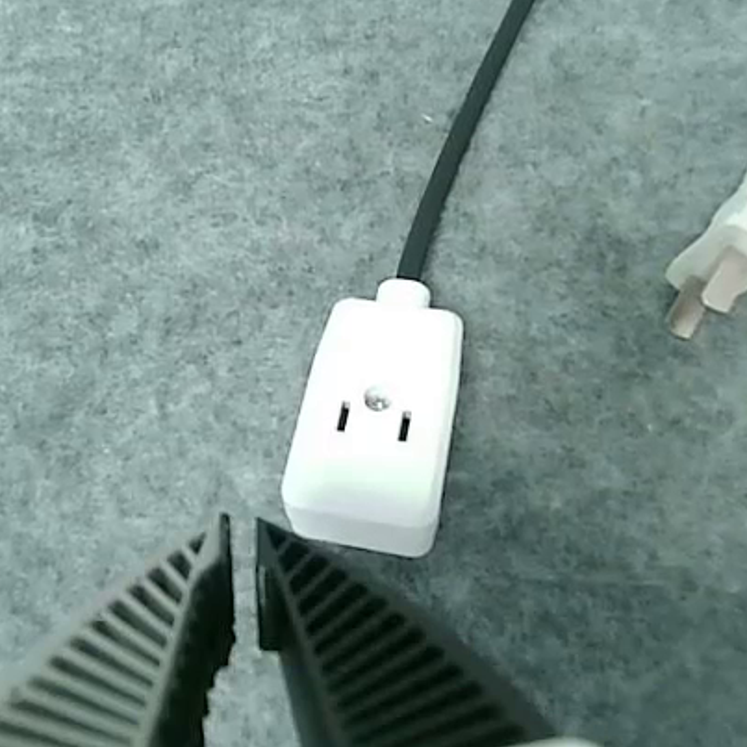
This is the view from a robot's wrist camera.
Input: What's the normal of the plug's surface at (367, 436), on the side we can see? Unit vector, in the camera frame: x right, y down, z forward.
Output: [-0.02, -0.49, -0.87]
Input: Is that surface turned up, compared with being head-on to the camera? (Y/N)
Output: Y
